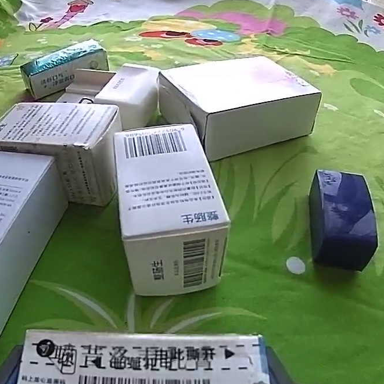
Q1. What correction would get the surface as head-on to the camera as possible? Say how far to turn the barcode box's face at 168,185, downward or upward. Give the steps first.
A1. Normal (right, down, forward): [0.02, -0.71, -0.70]
Result: turn it 47 deg down

